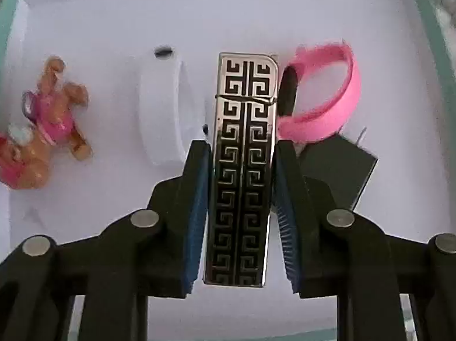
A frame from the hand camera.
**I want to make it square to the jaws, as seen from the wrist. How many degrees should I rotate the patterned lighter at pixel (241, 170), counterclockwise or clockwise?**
Turn it counterclockwise by 5 deg.

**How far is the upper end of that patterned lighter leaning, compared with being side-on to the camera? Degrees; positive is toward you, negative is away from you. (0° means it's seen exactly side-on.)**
4

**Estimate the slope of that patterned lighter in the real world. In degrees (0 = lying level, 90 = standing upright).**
9 deg.

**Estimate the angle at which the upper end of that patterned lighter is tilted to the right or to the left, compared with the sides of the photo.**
To the right by 5 deg.

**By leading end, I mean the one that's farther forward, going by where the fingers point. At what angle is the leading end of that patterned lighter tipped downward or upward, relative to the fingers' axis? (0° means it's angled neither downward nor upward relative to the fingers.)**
Upward by 61 deg.

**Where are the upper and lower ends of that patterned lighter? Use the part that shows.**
(250, 53) and (231, 287)

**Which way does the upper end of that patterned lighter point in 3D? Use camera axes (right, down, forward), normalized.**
(0.08, -0.99, -0.07)

